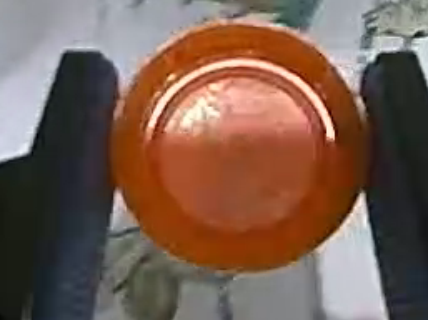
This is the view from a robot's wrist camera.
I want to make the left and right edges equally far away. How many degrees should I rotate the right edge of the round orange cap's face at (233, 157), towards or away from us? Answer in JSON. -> {"turn": "away", "degrees": 3}
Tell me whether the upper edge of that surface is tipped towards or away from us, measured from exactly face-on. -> Towards.
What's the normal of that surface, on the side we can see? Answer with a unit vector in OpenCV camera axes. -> [-0.08, 0.14, -0.99]
